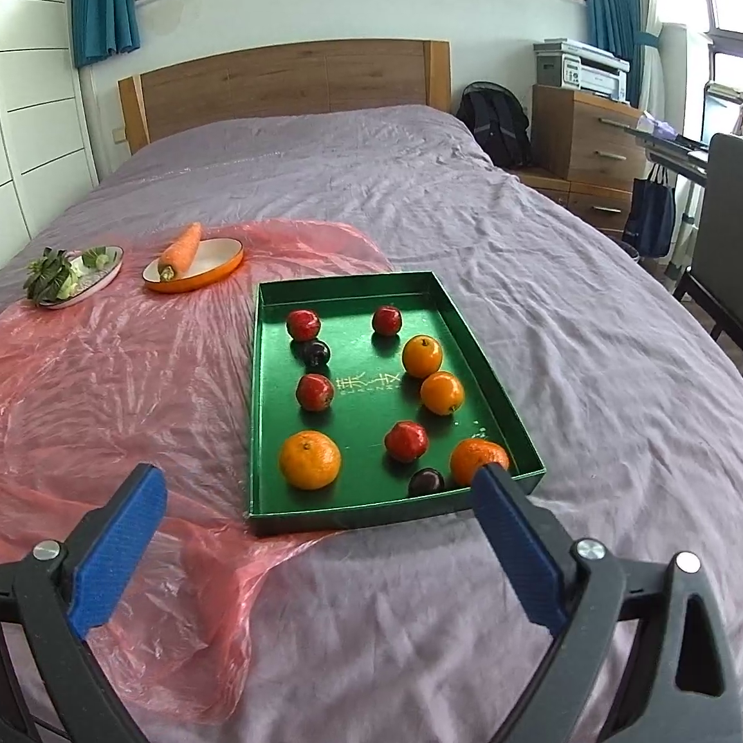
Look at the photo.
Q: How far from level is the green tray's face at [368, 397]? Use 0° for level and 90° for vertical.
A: 2 degrees
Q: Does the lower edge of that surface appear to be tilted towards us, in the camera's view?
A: yes
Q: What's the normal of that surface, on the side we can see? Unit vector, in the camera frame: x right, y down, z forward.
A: (0.03, -0.74, -0.67)
